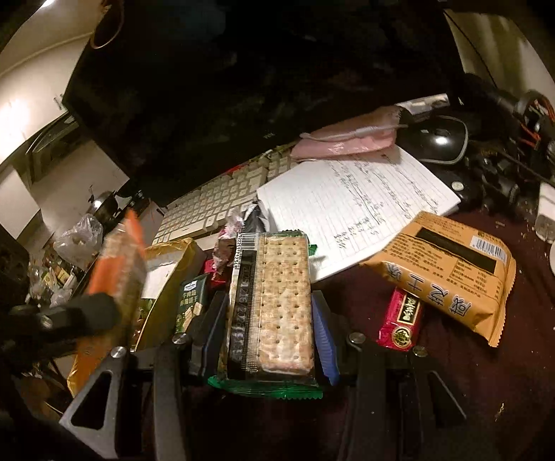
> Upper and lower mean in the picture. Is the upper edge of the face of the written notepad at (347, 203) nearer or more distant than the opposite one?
More distant
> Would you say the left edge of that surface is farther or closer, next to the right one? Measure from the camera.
Farther
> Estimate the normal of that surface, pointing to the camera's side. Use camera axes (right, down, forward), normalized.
(-0.51, -0.51, -0.69)
